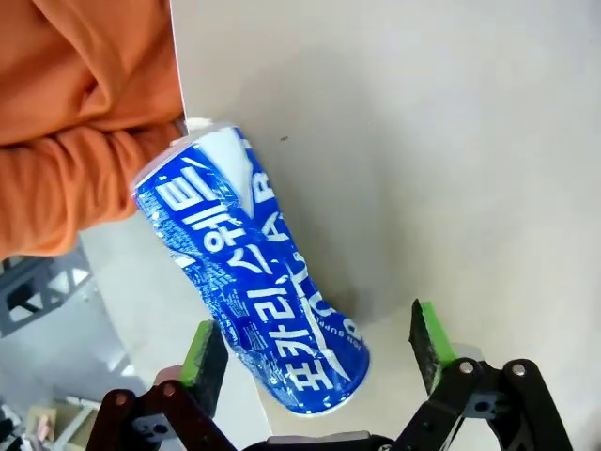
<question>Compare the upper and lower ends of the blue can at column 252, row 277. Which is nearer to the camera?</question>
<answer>The upper end</answer>
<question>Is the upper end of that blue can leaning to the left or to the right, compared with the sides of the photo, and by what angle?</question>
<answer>32 degrees to the left</answer>
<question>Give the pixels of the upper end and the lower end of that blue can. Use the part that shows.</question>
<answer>column 173, row 144 and column 338, row 404</answer>
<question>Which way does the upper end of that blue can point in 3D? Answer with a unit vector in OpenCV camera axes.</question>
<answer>x=-0.50, y=-0.85, z=-0.13</answer>
